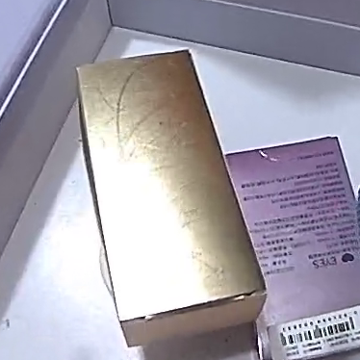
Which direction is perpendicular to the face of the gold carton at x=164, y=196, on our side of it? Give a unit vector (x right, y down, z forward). [0.01, -0.47, -0.88]
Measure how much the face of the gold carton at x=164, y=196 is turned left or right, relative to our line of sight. 0°
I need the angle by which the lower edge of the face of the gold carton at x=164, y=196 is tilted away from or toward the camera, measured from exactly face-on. 27° toward
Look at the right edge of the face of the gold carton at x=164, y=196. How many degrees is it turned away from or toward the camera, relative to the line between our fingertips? 1° toward
